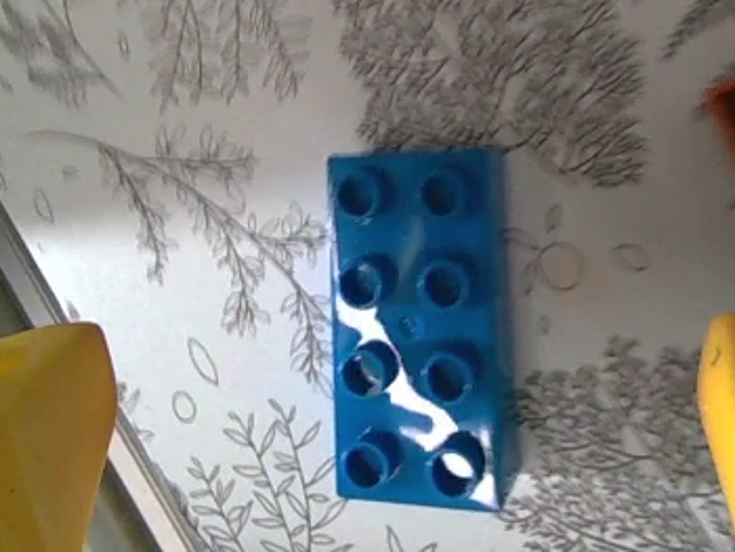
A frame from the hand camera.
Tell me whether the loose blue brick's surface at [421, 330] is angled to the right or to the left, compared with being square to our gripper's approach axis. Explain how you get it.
Normal (right, down, forward): [-0.33, 0.14, -0.93]
Fingers: [0.02, -0.65, 0.76]
Result: left

